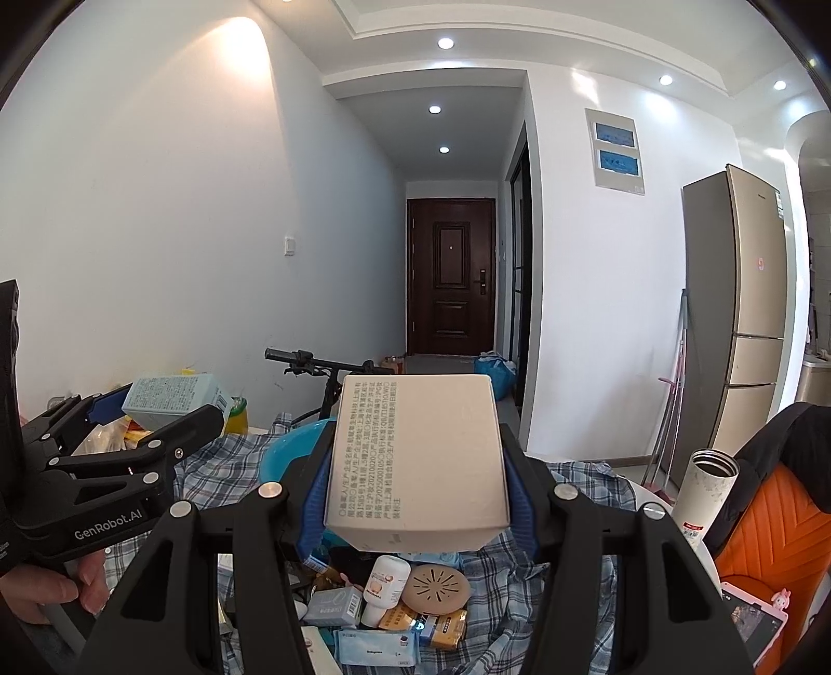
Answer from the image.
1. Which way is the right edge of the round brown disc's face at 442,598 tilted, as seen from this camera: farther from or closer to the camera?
farther
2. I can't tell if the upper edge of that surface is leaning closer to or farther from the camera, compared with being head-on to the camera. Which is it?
farther
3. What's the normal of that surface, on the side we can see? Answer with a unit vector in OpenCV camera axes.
(0.08, -0.99, -0.13)
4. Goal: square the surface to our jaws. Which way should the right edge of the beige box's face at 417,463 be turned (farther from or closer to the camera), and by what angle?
turn it 1° farther from the camera
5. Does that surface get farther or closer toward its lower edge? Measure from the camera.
closer
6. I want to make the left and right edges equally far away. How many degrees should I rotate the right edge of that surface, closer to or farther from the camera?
turn it 1° farther from the camera
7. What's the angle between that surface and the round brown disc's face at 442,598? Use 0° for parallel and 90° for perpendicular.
40°
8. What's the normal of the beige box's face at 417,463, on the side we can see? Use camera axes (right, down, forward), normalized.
(-0.02, -0.68, -0.73)
